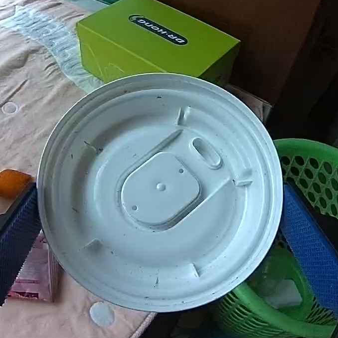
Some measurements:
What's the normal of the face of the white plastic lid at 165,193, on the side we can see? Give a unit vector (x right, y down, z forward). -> [-0.01, -0.27, -0.96]
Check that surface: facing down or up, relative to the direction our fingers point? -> up
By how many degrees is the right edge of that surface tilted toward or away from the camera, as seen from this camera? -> 1° toward
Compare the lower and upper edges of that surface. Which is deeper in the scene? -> upper
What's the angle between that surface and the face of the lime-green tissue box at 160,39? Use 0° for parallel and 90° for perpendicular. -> 16°
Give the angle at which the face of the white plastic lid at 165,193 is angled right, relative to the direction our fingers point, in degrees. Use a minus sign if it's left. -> -4
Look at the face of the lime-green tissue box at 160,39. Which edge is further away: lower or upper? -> upper
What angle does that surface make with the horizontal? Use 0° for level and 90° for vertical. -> 7°
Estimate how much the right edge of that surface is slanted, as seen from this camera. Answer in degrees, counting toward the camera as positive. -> -7
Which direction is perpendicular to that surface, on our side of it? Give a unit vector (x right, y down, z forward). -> [0.09, -0.51, -0.85]
